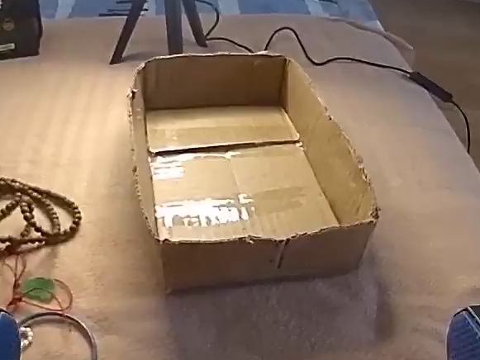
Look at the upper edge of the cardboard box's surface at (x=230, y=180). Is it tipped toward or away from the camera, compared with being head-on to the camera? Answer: Away.
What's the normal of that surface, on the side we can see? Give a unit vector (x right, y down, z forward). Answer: (0.06, -0.74, -0.66)
